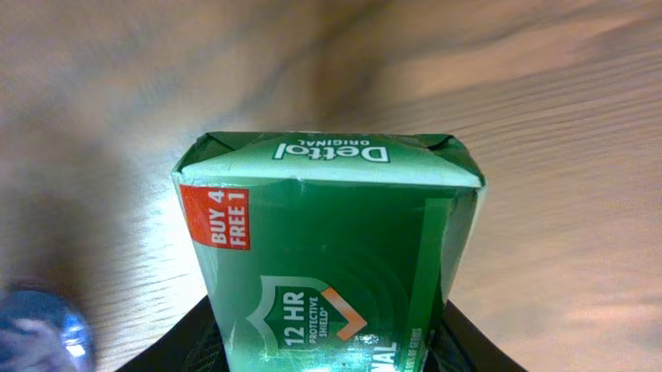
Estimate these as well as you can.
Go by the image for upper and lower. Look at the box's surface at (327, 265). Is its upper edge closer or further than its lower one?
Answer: closer
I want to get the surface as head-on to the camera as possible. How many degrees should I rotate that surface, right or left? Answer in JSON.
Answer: {"turn": "none", "degrees": 0}
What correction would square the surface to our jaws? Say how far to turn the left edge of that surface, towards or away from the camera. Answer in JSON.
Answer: {"turn": "away", "degrees": 1}
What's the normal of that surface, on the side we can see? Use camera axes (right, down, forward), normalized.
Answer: x=0.02, y=0.39, z=-0.92
